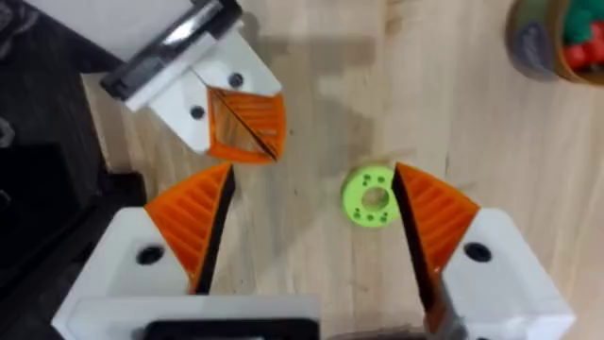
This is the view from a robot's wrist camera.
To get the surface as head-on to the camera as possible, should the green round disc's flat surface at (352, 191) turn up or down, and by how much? Turn it 23 deg up.
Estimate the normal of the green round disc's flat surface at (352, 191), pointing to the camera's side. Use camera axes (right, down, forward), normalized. [0.04, 0.33, -0.94]
